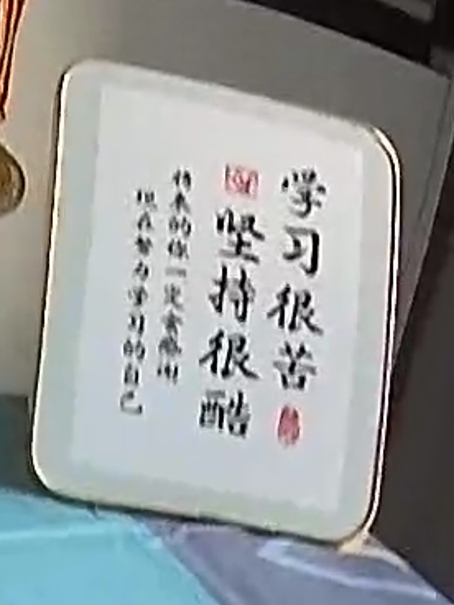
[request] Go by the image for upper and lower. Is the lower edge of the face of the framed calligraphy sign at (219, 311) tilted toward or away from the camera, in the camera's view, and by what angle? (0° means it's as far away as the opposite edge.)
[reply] 10° toward.
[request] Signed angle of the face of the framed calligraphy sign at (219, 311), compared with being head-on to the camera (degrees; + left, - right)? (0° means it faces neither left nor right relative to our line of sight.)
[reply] -21
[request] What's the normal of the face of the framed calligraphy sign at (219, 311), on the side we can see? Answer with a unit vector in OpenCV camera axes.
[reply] [0.35, -0.17, -0.92]
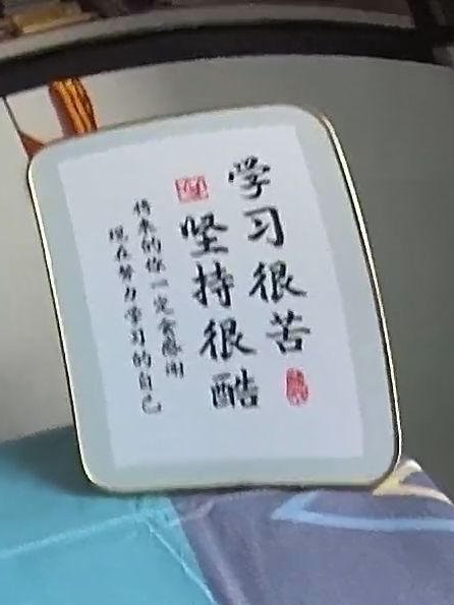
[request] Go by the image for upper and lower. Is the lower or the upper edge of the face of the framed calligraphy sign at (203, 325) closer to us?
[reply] Lower.
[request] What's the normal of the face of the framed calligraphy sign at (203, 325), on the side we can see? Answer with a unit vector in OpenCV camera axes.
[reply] [-0.11, -0.21, -0.97]
